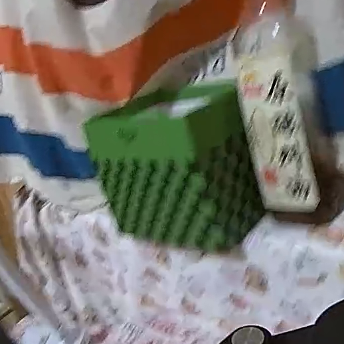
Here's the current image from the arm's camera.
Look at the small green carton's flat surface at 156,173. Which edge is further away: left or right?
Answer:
left
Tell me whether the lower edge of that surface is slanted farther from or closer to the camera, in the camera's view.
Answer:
farther
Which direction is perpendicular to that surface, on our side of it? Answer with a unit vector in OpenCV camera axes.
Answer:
[-0.65, 0.42, -0.63]
